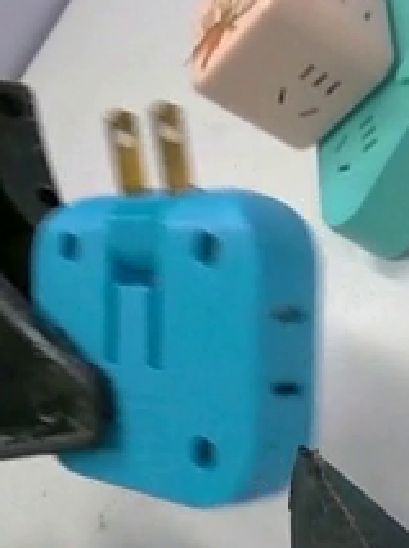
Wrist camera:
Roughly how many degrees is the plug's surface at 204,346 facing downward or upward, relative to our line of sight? down by 3°
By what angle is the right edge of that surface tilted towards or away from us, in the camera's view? towards by 45°
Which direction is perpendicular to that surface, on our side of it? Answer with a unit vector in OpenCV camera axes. (-0.70, -0.01, -0.71)
